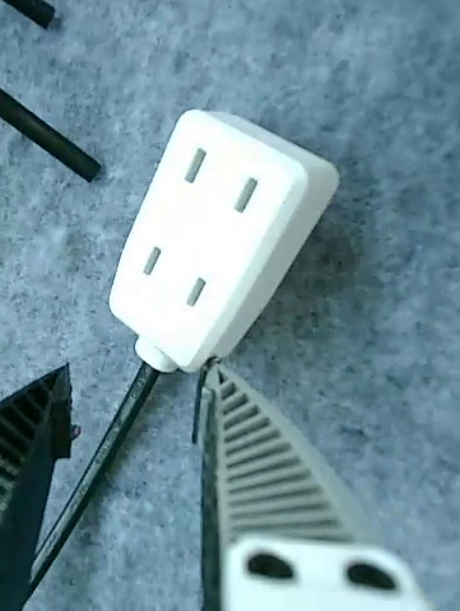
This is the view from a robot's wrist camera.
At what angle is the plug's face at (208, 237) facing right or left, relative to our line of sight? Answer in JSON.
{"direction": "left", "degrees": 24}
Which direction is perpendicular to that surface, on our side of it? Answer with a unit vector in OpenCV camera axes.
x=-0.38, y=0.19, z=-0.90
